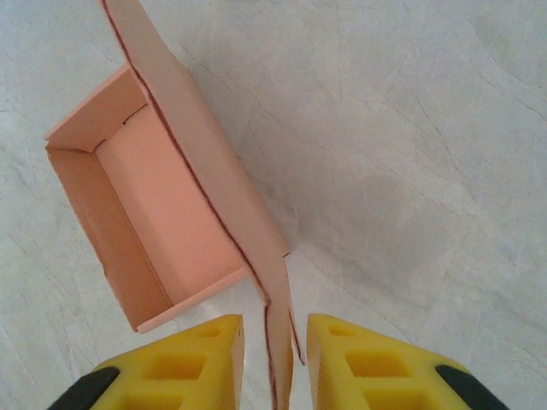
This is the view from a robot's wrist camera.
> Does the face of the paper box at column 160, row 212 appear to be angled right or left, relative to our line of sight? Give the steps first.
Normal (right, down, forward): [-0.28, 0.03, -0.96]
Result: Left.
